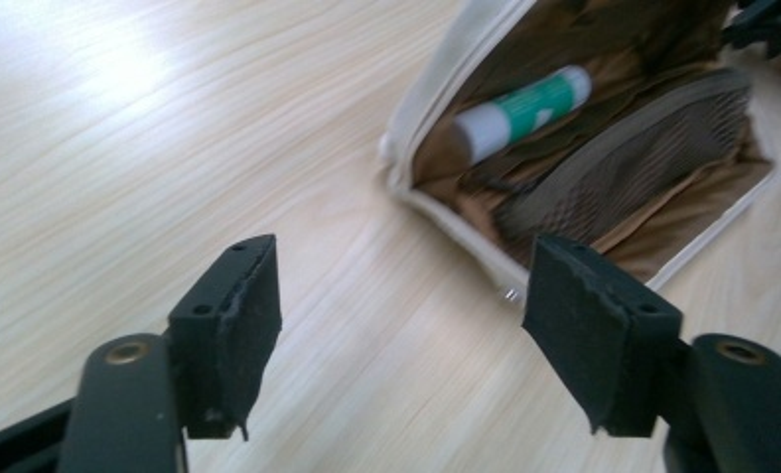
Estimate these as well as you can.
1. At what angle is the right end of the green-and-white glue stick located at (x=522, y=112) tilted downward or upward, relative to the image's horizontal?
27° up
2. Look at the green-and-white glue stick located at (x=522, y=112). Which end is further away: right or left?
right
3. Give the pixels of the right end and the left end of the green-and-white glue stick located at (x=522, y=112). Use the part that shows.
(x=589, y=77) and (x=463, y=143)
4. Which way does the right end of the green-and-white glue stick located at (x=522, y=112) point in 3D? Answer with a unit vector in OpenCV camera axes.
x=0.76, y=-0.45, z=0.48
